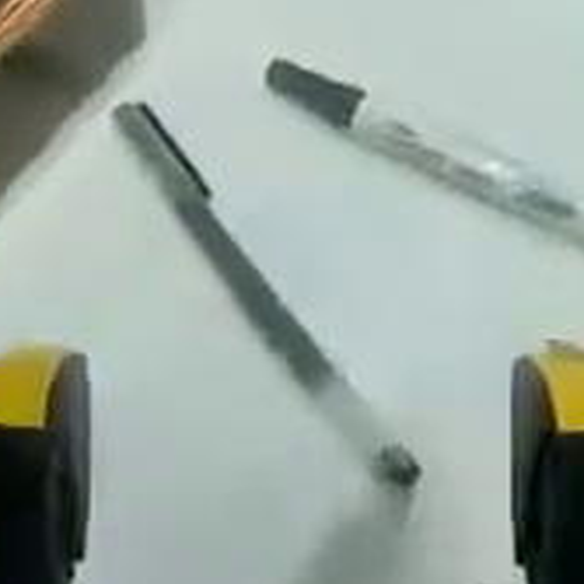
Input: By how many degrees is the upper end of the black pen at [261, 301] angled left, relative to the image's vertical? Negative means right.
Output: 36
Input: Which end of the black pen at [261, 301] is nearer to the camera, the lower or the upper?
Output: lower
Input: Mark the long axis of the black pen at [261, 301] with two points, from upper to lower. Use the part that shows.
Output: [124, 101] and [408, 490]
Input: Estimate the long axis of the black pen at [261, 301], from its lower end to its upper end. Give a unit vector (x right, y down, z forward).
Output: (-0.58, -0.79, 0.22)
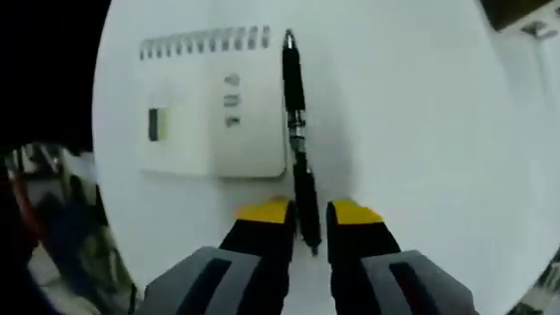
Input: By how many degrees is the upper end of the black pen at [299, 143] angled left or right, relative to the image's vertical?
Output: left by 7°
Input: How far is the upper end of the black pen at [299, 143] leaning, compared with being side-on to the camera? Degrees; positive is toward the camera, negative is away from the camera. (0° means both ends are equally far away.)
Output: 6
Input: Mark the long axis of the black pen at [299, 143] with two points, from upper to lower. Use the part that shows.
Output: [288, 30] and [313, 254]
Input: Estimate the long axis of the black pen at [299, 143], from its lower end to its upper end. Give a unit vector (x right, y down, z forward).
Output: (-0.11, -0.98, -0.13)
